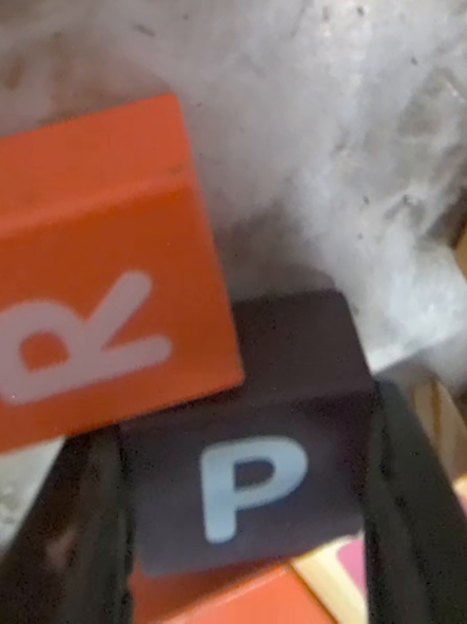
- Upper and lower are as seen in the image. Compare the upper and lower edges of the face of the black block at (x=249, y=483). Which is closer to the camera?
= The upper edge
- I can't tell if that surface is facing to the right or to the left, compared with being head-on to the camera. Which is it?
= To the right
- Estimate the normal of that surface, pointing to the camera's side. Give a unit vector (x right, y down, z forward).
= (0.13, 0.69, -0.71)
